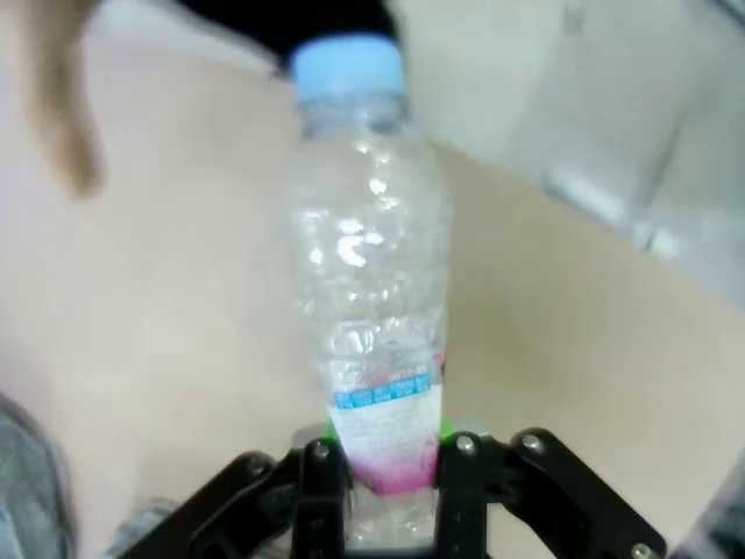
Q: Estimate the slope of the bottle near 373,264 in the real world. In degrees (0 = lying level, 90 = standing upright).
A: 6 degrees.
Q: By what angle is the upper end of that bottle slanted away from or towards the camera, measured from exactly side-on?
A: Towards by 1 degree.
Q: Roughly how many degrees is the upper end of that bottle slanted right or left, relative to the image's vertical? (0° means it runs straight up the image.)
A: Left by 5 degrees.
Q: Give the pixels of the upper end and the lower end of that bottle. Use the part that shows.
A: 354,33 and 391,494
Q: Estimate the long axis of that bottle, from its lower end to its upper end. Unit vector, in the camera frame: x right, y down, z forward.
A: (-0.08, -1.00, -0.04)
